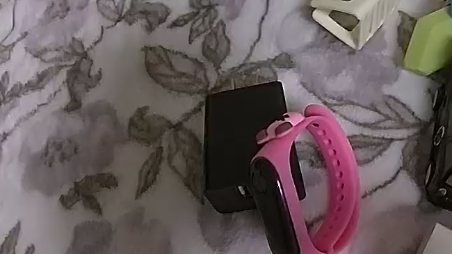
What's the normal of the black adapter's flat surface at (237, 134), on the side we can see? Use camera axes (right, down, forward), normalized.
[-0.26, -0.51, -0.82]

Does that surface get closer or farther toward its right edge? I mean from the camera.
Closer.

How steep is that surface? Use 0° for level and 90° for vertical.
3 deg.

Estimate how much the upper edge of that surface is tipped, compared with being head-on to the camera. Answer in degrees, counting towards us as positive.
-31

